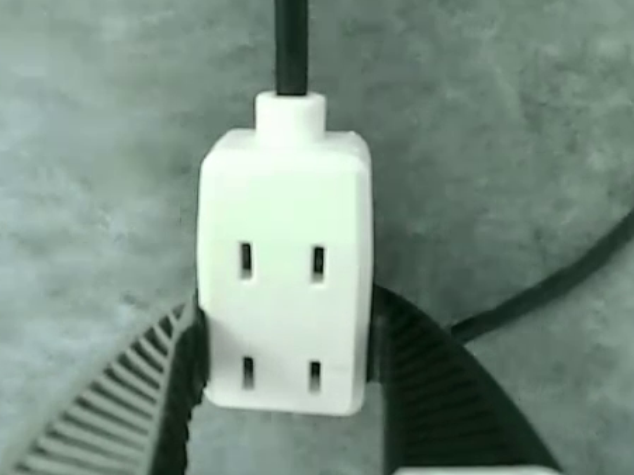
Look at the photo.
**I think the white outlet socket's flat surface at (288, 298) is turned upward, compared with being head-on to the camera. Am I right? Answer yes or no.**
no

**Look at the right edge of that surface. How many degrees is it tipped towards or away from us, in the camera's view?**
towards us by 7 degrees

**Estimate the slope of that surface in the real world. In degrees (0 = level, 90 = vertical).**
9 degrees

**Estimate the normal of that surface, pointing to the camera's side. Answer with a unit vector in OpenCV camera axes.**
(-0.07, 0.30, -0.95)

